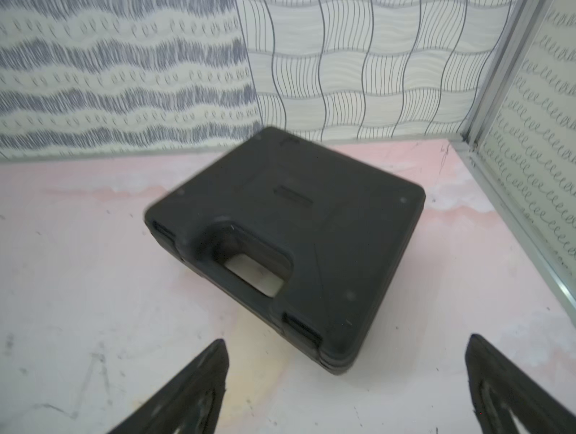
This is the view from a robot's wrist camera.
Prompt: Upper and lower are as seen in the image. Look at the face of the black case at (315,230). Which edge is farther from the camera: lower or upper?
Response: The upper edge.

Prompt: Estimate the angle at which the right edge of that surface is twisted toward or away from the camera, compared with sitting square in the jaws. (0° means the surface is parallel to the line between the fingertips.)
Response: 2° away from the camera.

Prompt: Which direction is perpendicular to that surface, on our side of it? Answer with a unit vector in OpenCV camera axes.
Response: (-0.14, -0.65, -0.75)

